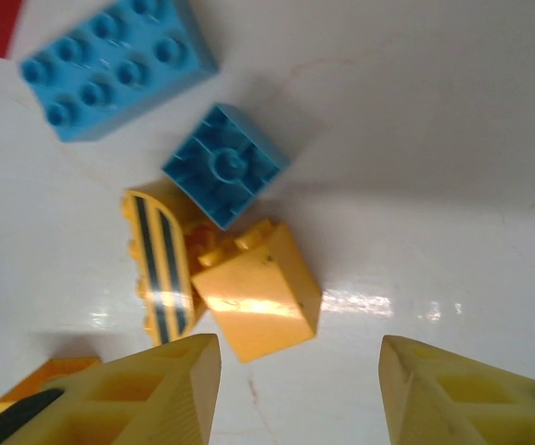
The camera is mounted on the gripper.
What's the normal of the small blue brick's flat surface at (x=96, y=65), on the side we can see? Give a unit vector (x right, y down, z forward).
[-0.21, 0.29, -0.94]
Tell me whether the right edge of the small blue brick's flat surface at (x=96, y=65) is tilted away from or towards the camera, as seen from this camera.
towards
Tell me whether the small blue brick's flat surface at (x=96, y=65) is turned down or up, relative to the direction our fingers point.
up
